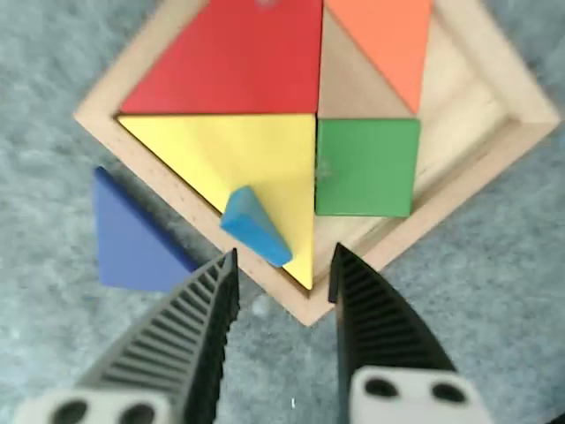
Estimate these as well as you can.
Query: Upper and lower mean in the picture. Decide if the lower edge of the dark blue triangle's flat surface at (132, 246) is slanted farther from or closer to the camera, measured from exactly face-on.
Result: Farther
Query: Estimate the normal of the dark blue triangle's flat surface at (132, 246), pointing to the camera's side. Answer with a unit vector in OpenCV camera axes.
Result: (-0.04, 0.37, -0.93)
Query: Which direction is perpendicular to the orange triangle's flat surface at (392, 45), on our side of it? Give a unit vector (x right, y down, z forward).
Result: (0.00, 0.35, -0.94)
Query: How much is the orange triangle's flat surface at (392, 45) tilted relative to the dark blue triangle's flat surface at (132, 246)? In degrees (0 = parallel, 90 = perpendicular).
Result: 3 deg
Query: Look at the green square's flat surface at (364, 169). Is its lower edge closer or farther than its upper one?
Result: Farther
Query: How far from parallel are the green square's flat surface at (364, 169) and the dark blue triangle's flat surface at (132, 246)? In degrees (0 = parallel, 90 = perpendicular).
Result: 2 deg
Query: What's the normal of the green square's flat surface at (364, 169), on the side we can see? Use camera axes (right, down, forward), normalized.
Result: (-0.01, 0.35, -0.94)
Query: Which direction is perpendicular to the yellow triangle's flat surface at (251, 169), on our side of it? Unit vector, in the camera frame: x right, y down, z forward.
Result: (0.00, 0.34, -0.94)
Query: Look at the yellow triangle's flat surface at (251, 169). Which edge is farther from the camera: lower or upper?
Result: Lower
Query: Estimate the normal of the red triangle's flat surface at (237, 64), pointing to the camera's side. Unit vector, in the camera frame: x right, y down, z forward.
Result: (-0.01, 0.34, -0.94)
